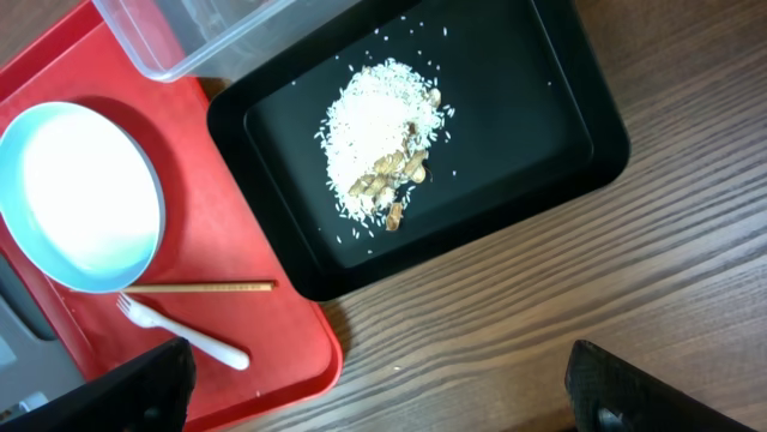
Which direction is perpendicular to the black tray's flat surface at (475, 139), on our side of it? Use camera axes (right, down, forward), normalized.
(-0.18, 0.22, -0.96)
